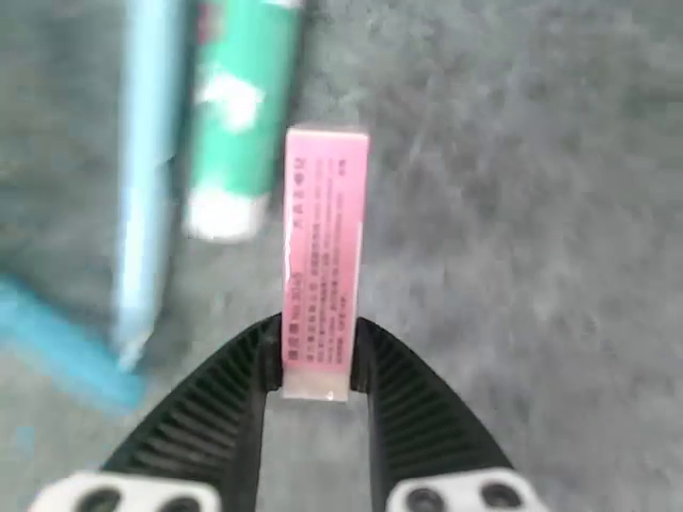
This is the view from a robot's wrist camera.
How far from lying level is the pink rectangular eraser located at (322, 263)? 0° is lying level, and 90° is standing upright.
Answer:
1 degree
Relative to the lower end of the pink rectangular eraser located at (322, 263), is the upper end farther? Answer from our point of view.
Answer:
no
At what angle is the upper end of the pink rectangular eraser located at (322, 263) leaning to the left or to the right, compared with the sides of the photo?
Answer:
right by 3 degrees
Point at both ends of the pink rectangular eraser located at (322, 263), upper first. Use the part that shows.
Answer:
(329, 127) and (315, 400)
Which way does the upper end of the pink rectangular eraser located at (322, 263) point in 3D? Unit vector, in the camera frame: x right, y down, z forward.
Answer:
[0.06, -0.92, -0.39]
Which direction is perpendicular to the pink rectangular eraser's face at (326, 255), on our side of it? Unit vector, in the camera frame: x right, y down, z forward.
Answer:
[-0.09, 0.38, -0.92]
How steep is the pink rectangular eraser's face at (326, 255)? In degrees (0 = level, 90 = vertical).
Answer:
4 degrees
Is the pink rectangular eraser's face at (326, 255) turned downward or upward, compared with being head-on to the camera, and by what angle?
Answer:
down by 23 degrees
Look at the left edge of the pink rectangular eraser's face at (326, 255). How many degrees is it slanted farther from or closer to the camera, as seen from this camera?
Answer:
farther by 7 degrees
